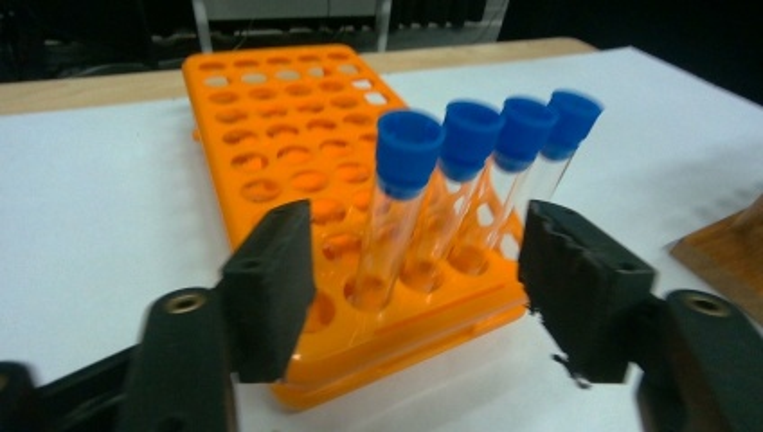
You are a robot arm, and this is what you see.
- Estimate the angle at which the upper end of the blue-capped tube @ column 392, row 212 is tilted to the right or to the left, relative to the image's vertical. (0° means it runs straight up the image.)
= 15° right
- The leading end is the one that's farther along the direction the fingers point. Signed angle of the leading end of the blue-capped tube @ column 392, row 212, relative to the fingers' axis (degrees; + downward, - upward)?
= 59
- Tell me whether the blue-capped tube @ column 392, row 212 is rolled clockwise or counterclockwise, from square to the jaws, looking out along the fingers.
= CW
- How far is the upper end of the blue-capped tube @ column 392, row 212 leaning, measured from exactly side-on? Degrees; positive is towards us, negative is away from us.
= 51
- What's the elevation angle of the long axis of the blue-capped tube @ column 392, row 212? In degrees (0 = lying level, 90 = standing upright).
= 85°
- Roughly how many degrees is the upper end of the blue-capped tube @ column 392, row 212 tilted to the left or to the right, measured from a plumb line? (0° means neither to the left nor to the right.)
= 3° right
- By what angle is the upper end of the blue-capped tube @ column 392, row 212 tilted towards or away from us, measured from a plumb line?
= 4° towards
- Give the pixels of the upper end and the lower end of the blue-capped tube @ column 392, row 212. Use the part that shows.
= column 418, row 112 and column 367, row 311
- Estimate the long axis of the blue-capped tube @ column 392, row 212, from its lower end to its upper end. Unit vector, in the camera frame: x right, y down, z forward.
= [0.15, -0.66, -0.74]
